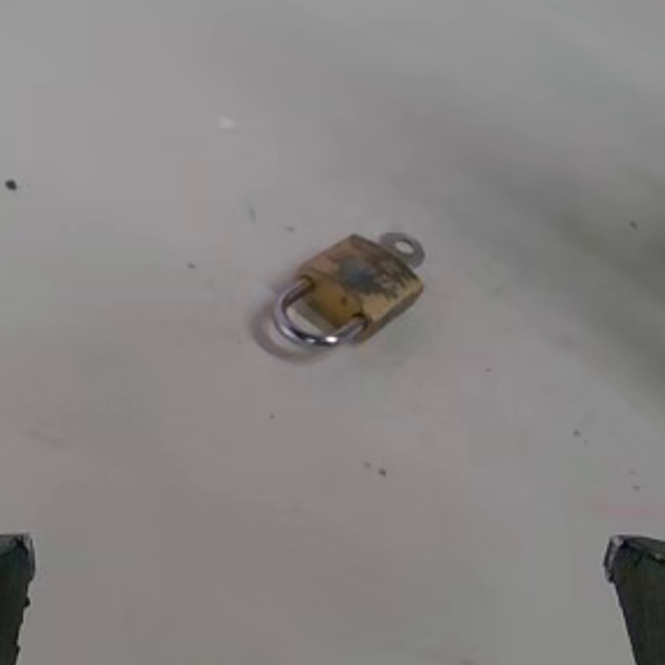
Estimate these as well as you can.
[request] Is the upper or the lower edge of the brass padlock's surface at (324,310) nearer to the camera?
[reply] the lower edge
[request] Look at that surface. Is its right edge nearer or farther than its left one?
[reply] farther
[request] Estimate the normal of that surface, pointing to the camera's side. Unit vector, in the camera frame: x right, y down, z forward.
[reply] [0.20, -0.67, -0.72]
